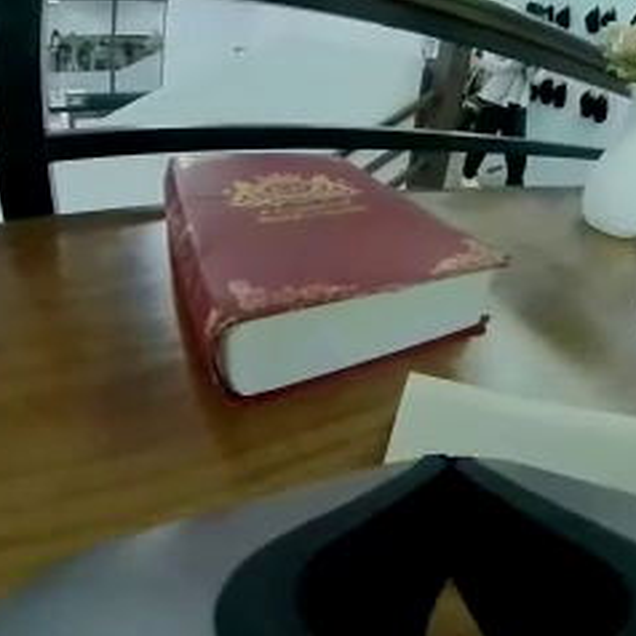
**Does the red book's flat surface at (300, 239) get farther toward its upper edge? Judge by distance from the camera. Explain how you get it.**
Normal (right, down, forward): [0.01, -0.82, -0.58]
Result: yes

